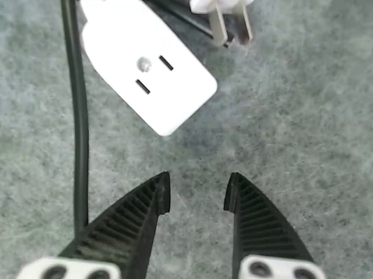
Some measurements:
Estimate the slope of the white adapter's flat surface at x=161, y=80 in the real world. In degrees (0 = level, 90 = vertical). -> 2 degrees.
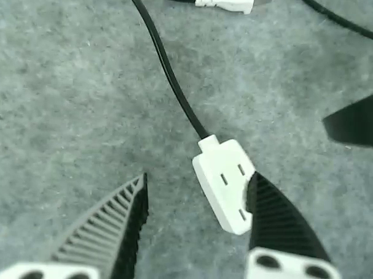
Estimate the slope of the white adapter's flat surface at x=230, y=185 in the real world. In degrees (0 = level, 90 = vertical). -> 5 degrees.
